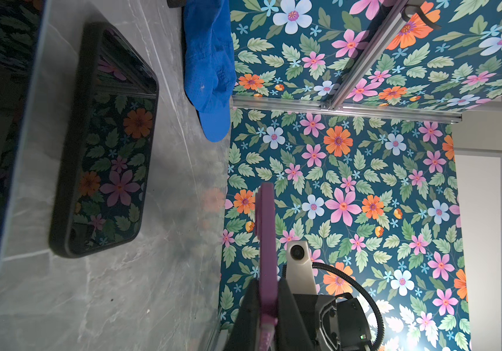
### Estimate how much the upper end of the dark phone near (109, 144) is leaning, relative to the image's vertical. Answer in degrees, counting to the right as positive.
6

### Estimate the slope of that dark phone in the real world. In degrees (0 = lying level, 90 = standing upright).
1°.

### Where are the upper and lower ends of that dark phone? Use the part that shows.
(122, 29) and (97, 255)

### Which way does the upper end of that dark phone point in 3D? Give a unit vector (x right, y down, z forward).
x=0.09, y=-1.00, z=0.04

